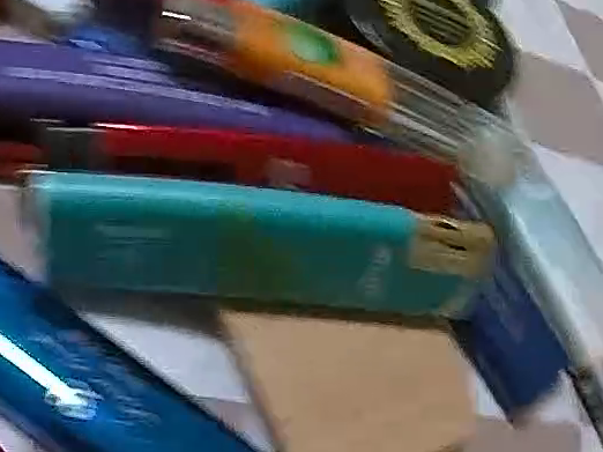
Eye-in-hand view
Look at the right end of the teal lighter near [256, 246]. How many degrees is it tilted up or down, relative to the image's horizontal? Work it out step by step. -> Ends: right [490, 281]; left [20, 226]
Result: down by 7 deg
